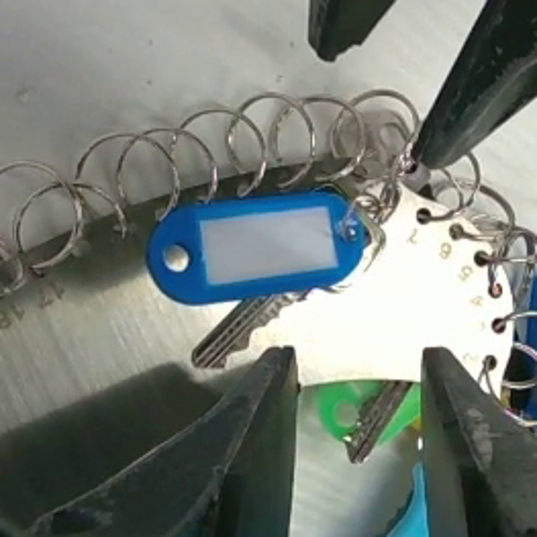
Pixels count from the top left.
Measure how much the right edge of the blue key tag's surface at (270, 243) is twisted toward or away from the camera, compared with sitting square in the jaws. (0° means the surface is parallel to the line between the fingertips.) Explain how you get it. Normal (right, down, forward): [0.20, -0.07, -0.98]
Line between the fingertips: [0.99, -0.01, -0.12]
Result: 19° away
